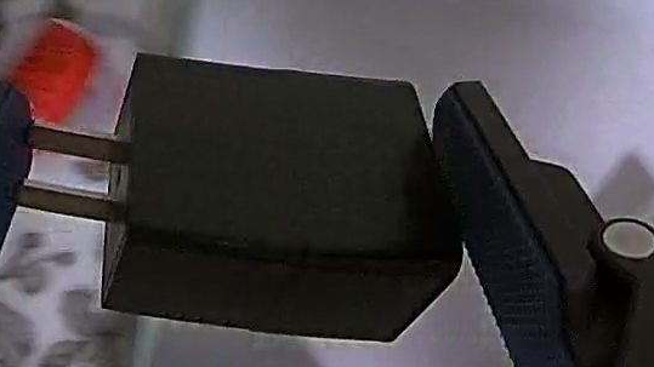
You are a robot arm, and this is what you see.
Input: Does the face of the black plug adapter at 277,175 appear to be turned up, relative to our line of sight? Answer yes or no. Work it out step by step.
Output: Normal (right, down, forward): (0.23, -0.35, -0.91)
Result: Yes.
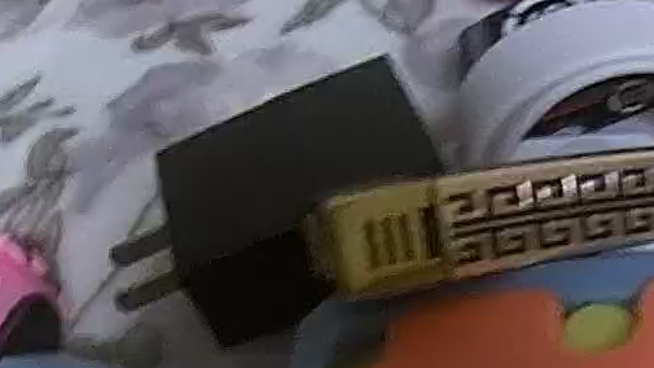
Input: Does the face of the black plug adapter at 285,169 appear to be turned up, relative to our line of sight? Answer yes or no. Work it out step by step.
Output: Normal (right, down, forward): (-0.29, -0.66, -0.70)
Result: Yes.
